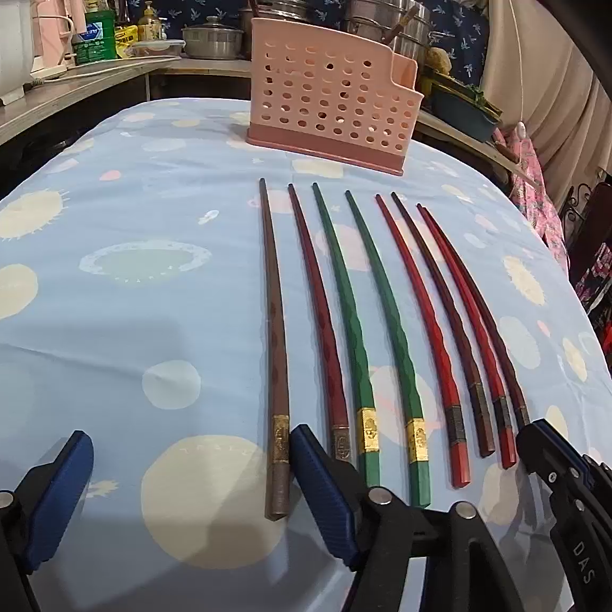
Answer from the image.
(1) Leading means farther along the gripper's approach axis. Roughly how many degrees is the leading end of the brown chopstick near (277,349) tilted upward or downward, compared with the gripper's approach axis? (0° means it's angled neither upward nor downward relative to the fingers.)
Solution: up by 40°
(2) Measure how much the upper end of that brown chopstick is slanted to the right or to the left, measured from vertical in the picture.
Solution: left by 2°
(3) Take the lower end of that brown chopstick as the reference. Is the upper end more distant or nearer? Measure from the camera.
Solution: more distant
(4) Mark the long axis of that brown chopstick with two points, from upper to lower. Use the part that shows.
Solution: (261,178) and (276,520)
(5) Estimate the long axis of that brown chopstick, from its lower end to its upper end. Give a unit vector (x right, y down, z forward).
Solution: [-0.11, -0.74, 0.66]
